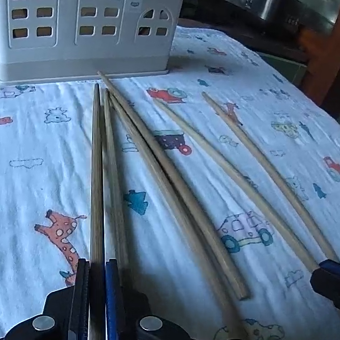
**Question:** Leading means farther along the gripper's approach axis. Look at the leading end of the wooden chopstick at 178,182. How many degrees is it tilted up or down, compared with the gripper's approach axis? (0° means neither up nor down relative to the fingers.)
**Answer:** 37 degrees up

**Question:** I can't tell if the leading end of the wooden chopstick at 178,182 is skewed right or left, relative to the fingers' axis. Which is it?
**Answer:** left

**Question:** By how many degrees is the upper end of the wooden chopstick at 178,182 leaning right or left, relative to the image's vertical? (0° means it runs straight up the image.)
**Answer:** 33 degrees left

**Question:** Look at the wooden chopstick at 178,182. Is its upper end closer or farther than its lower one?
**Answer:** farther

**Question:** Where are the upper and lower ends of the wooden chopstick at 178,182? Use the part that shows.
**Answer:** 99,71 and 245,298

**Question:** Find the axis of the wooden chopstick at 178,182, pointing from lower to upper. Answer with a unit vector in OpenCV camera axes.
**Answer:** x=-0.47, y=-0.70, z=0.54

